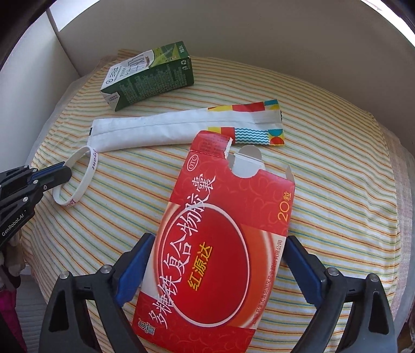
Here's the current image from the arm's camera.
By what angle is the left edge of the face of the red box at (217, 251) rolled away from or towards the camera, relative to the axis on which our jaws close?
Away by 1 degree
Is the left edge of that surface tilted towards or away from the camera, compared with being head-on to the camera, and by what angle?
Away by 2 degrees
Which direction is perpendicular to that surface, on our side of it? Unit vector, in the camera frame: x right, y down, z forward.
[-0.08, -0.39, -0.92]
